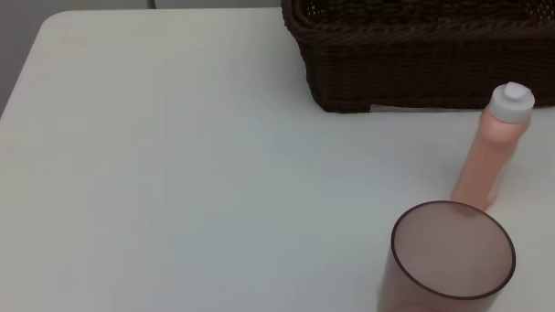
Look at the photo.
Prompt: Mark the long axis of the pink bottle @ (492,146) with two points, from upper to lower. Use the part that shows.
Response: (519,84) and (466,204)

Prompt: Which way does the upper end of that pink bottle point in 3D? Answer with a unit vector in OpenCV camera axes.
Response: [0.00, -0.69, -0.72]

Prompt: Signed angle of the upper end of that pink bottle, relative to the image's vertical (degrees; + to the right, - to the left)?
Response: 24

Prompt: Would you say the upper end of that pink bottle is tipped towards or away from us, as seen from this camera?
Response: Towards

